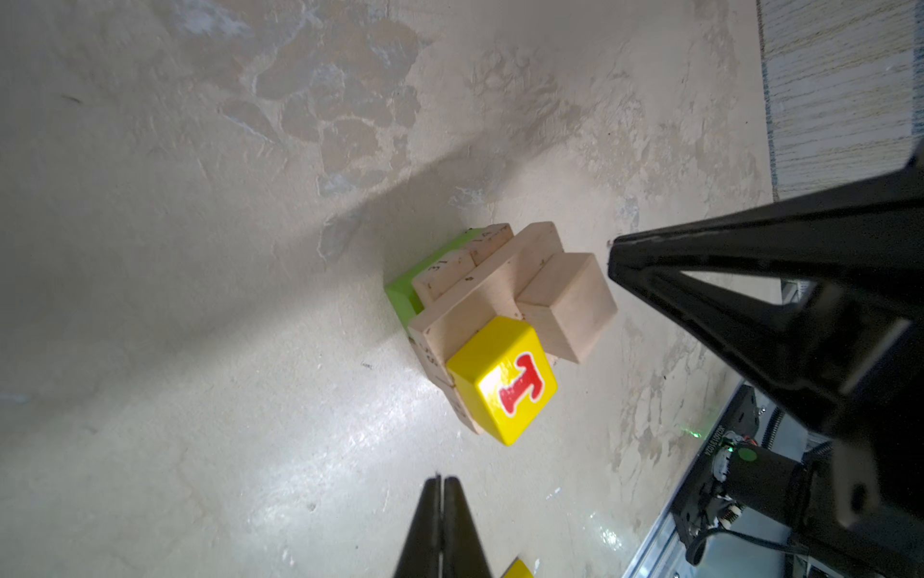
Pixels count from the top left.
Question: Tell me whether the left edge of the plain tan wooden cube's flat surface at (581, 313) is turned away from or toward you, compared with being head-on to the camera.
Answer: Toward me.

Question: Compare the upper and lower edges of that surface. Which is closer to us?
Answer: The upper edge.

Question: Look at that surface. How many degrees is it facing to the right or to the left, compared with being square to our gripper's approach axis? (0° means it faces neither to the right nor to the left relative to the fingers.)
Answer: 30 deg to the right.

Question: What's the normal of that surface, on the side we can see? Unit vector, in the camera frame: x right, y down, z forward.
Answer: [0.53, 0.10, -0.84]

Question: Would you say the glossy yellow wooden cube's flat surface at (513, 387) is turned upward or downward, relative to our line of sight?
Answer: Downward.

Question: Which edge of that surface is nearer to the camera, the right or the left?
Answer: The left edge.

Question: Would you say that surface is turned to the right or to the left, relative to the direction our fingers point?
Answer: To the right.

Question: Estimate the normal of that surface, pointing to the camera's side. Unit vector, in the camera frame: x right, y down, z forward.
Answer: [0.53, 0.10, -0.84]

